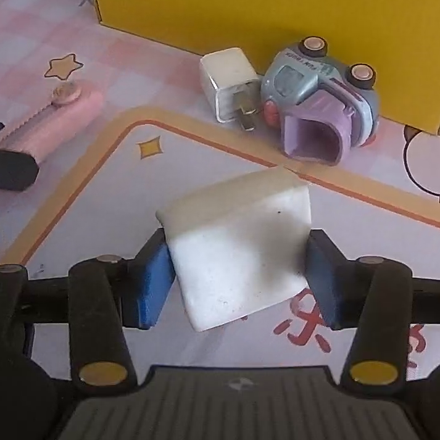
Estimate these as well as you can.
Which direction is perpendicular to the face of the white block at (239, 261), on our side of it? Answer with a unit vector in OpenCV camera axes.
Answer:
x=0.25, y=0.42, z=-0.87
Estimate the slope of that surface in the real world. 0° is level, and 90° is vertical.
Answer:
58 deg
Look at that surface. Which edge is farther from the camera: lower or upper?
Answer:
lower
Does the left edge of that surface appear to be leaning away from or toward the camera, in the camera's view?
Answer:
toward
